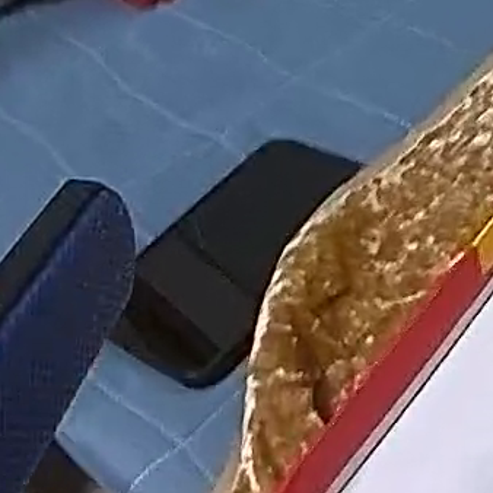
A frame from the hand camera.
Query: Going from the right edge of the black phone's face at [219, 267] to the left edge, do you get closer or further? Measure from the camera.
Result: Further
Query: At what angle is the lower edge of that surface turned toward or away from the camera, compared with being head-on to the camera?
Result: 46° toward
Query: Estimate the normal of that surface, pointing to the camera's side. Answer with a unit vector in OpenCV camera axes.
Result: (-0.18, -0.72, -0.67)
